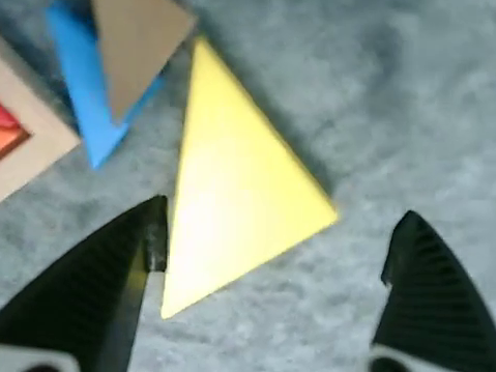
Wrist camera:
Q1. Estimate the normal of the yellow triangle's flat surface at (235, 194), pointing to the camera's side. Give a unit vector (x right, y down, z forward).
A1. (0.10, 0.50, -0.86)

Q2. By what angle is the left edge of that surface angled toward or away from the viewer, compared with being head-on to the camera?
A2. toward the viewer by 5°

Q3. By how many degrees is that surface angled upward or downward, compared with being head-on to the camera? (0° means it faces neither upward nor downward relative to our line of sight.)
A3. downward by 31°

